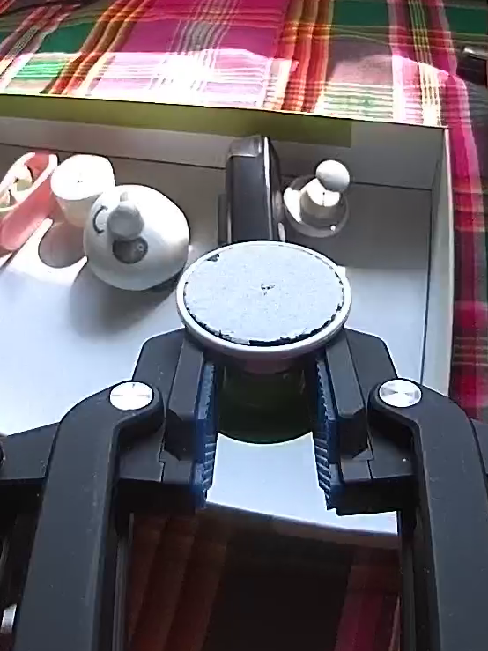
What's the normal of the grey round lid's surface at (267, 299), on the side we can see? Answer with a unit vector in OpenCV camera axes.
x=-0.04, y=-0.70, z=-0.72
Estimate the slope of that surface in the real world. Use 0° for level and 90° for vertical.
16°.
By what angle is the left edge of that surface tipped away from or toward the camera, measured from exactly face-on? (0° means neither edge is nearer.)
1° away from the camera.
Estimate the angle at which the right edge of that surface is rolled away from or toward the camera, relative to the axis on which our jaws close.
2° toward the camera.
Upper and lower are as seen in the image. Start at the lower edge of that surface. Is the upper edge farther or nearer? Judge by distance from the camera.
Farther.
